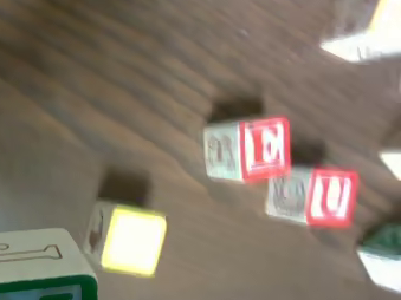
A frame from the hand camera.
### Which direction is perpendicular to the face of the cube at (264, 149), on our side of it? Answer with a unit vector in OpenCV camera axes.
x=0.55, y=0.05, z=-0.84

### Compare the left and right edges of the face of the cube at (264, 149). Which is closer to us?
Left.

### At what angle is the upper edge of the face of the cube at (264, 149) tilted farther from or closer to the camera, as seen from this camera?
4° closer.

